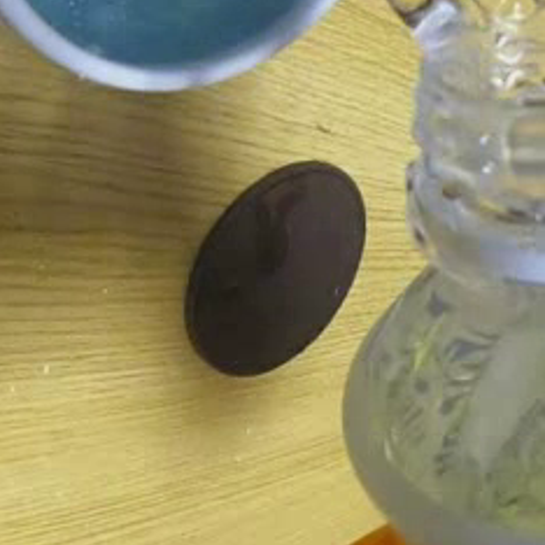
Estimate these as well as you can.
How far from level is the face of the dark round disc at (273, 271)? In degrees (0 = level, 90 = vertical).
1 deg
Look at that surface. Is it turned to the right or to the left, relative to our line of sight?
right
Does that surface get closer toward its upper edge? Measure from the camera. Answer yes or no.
yes
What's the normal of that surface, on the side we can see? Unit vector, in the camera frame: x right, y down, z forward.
(0.72, 0.41, -0.56)
